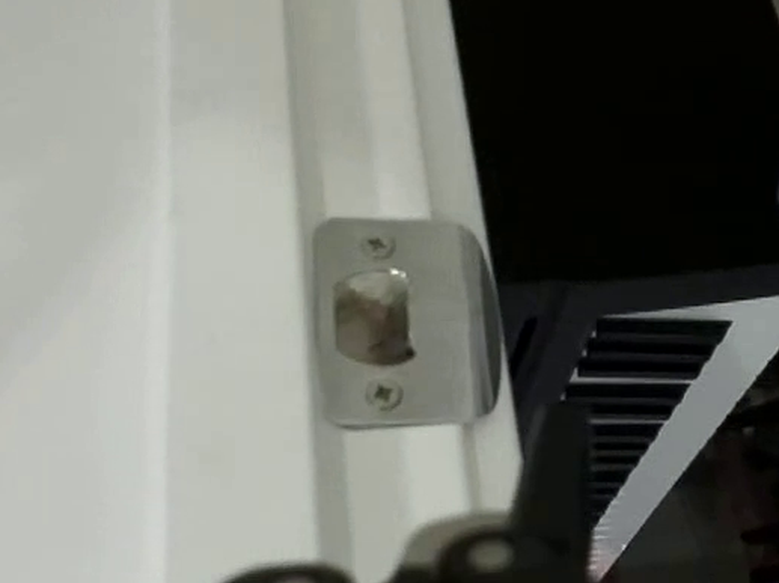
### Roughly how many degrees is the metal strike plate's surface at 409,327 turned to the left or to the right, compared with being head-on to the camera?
Right by 11 degrees.

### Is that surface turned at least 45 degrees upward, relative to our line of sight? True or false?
False.

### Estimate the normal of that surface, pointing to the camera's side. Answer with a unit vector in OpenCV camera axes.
[0.16, -0.37, -0.91]

